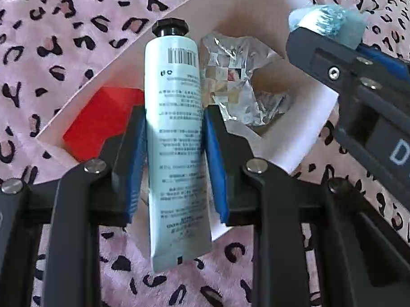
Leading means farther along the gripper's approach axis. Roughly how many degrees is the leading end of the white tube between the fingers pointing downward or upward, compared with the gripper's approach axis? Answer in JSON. {"direction": "up", "degrees": 56}
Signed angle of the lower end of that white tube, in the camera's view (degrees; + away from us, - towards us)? 3
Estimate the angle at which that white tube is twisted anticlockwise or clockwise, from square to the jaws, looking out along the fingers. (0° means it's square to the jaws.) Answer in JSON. {"direction": "anticlockwise", "degrees": 4}
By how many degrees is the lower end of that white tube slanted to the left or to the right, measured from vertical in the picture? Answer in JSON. {"direction": "right", "degrees": 3}
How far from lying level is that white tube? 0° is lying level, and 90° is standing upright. 12 degrees
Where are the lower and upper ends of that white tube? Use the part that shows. <182, 271> and <167, 19>
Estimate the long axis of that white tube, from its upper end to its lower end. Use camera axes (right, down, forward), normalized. (0.07, 0.99, 0.08)
